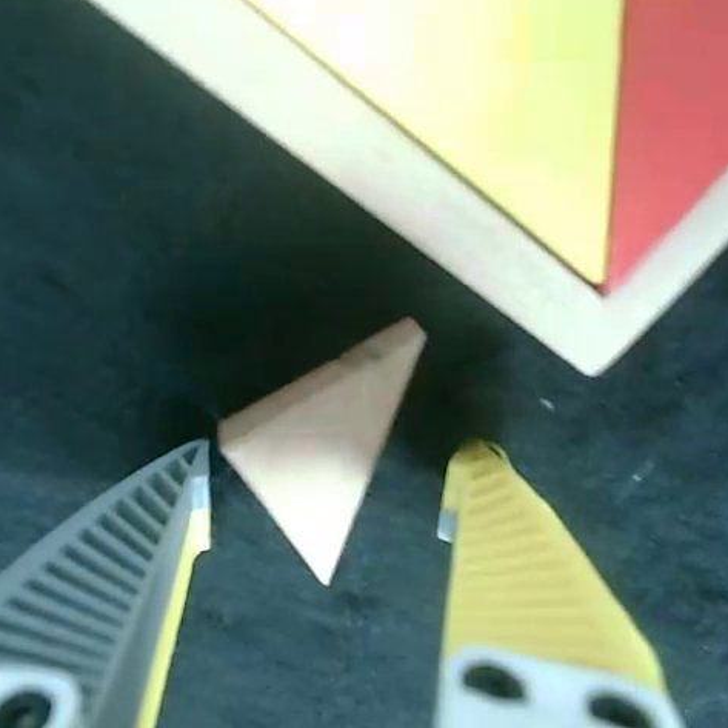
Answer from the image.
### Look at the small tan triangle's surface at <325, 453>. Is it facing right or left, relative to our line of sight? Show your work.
Normal (right, down, forward): [0.27, 0.47, -0.84]
Result: right

